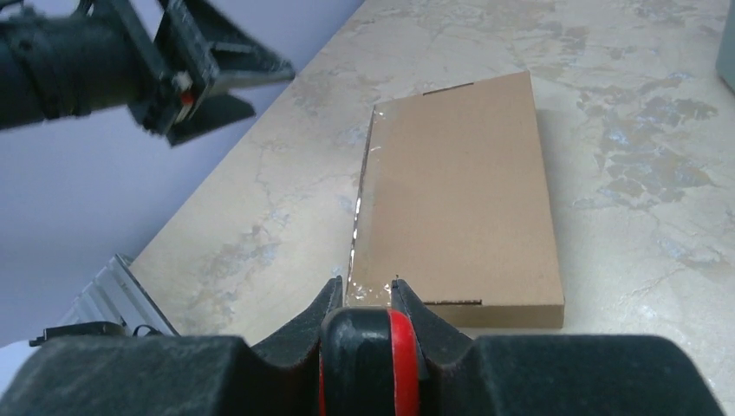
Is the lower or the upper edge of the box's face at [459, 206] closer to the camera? lower
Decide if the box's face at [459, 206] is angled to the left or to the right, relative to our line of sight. left
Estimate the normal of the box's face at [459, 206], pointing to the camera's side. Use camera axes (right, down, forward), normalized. x=-0.40, y=-0.52, z=-0.75
